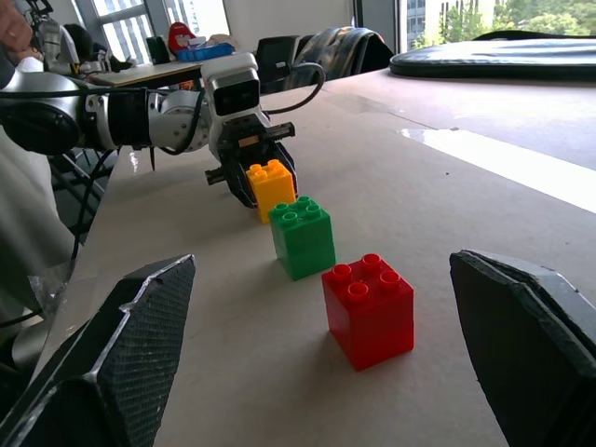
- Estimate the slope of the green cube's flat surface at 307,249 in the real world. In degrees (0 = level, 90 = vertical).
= 87 degrees.
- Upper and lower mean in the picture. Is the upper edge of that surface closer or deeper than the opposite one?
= Closer.
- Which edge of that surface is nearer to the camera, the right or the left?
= The left edge.
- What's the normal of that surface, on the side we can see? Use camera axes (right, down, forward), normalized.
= [0.33, 0.38, -0.87]
